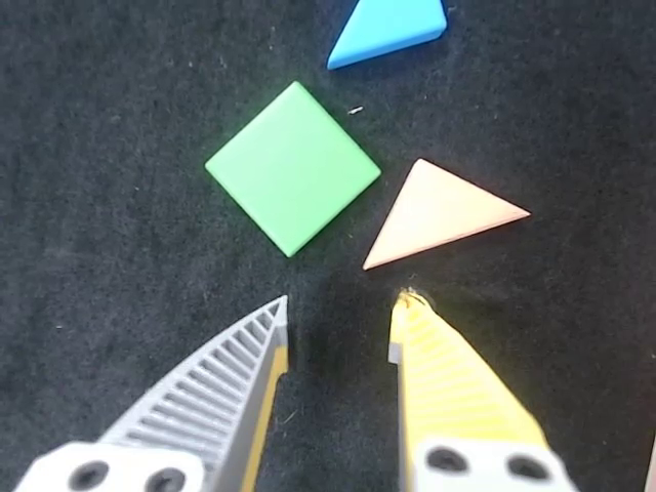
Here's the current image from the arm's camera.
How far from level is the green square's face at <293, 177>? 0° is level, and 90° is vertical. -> 2°
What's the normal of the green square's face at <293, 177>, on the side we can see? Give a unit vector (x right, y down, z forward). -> [0.01, 0.07, -1.00]
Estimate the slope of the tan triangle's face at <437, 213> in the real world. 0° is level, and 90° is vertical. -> 0°
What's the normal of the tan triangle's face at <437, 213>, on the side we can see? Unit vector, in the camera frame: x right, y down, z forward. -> [0.02, 0.04, -1.00]
